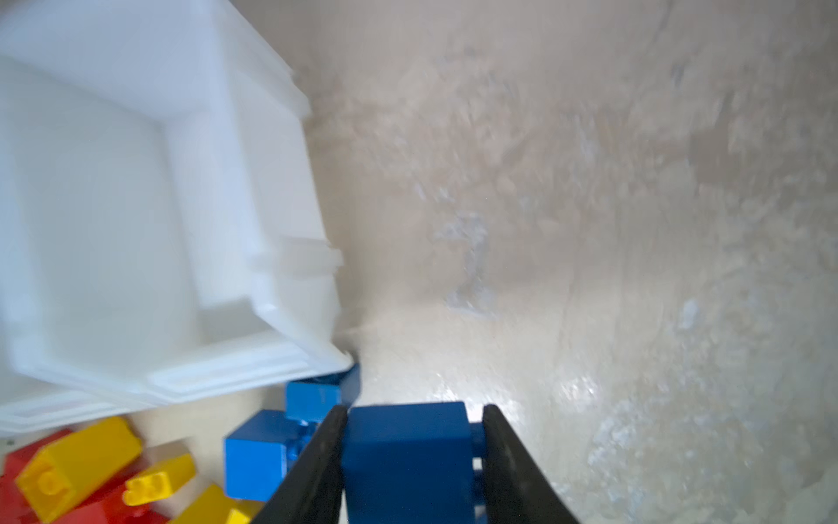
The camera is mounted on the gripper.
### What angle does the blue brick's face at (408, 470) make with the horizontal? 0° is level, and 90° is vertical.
10°

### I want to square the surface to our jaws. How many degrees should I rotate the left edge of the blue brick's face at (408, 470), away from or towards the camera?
0°

